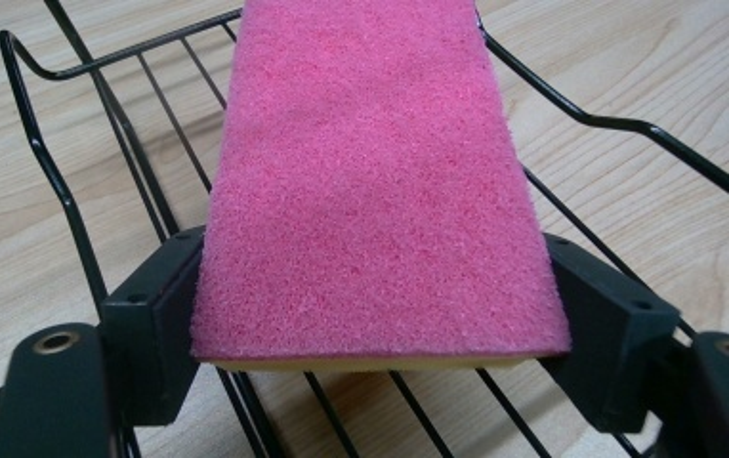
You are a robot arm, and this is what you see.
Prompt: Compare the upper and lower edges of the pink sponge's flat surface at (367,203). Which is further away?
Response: Upper

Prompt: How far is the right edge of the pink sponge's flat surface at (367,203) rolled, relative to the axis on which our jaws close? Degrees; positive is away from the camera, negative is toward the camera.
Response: 0

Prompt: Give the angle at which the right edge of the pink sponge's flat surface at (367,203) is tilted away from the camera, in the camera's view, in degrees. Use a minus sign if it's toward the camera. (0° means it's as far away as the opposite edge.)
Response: 6

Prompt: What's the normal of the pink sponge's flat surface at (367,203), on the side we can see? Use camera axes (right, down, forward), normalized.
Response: (0.08, -0.48, -0.87)

